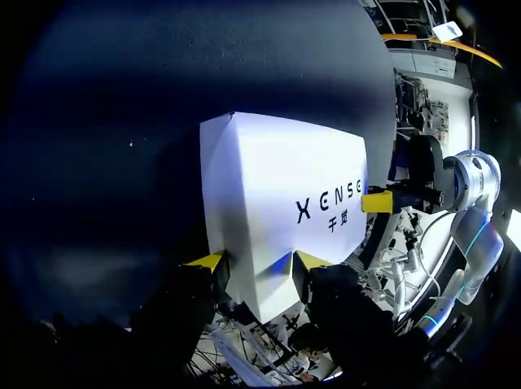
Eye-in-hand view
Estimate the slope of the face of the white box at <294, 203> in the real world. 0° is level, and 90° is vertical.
14°
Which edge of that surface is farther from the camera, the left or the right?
right
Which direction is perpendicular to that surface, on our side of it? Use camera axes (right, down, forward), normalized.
(0.59, 0.05, -0.80)
